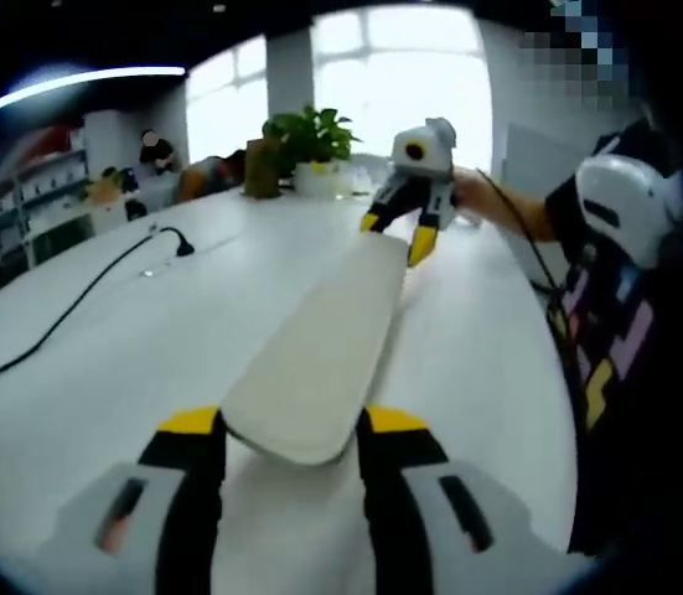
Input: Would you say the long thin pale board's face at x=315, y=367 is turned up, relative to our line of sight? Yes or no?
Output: Yes.
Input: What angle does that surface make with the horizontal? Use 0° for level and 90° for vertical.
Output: 5 degrees.
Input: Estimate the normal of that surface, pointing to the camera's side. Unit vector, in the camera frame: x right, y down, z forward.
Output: (0.12, -0.82, -0.55)
